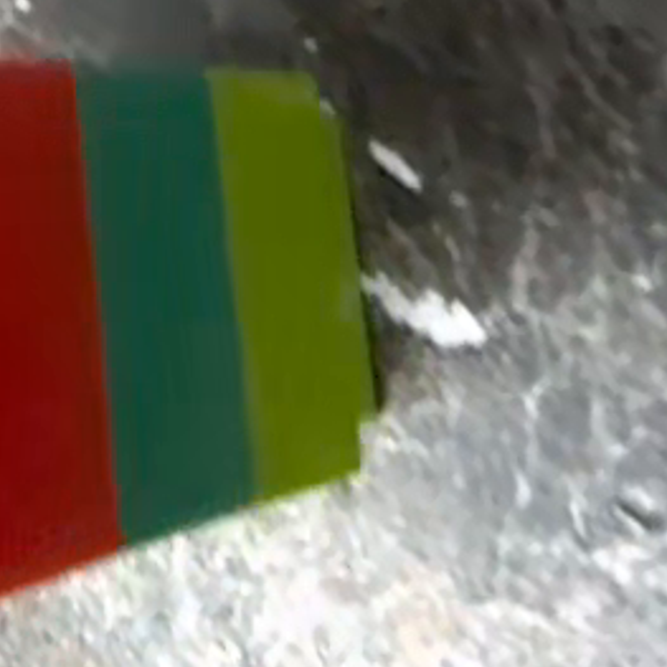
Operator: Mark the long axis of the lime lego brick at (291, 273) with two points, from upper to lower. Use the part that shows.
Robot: (260, 65) and (323, 493)
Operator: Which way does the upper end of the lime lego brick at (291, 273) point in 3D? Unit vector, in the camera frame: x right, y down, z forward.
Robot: (-0.13, -0.97, -0.20)
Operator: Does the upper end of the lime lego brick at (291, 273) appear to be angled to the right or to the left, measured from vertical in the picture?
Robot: Left
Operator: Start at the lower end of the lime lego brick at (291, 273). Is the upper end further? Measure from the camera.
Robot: No
